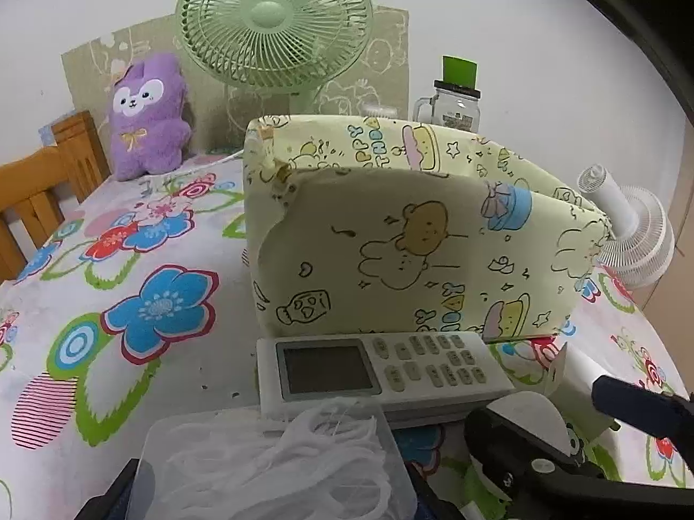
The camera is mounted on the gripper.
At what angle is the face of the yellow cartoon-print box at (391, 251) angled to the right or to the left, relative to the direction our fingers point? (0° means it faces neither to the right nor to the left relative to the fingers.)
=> 2° to the right
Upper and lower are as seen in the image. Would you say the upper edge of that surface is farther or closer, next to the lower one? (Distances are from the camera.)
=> Closer
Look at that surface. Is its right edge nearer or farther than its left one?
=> Farther
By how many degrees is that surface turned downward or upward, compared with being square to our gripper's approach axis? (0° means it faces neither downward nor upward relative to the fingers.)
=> 38° downward
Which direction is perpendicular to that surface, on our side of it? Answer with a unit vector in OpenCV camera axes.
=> (0.20, 0.55, -0.81)
